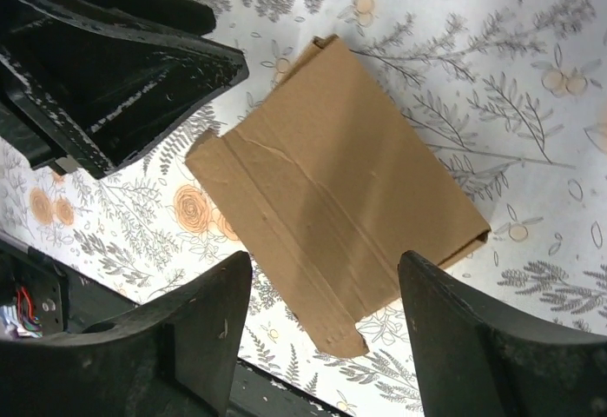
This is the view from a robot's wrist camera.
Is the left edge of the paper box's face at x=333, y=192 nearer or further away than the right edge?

Further away.

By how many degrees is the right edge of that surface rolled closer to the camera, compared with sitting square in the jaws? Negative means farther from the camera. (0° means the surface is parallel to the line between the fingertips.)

12

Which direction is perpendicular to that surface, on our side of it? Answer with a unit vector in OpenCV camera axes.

(-0.28, 0.02, -0.96)

